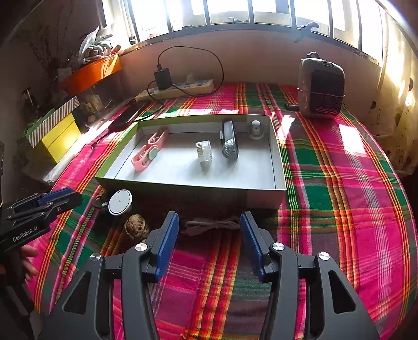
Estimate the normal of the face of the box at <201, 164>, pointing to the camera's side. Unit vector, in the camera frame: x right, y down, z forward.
(-0.13, -0.67, -0.73)
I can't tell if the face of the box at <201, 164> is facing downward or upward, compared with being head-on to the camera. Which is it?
Upward.
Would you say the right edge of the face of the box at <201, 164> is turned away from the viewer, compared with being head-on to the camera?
No.
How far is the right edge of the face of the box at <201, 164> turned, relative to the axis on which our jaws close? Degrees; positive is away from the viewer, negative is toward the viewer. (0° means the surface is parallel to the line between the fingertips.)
-8
